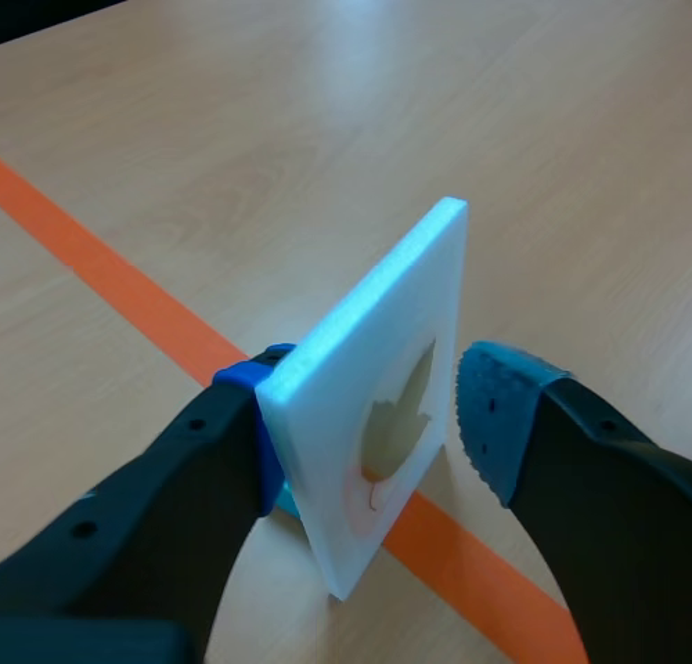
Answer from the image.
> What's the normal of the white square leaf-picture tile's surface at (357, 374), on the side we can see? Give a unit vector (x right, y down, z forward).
(0.81, 0.30, -0.51)
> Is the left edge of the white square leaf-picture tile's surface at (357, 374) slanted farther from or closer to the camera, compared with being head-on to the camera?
Closer.
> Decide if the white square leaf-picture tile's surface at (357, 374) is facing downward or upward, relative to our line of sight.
Down.
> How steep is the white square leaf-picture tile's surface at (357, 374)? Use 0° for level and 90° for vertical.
81 degrees.
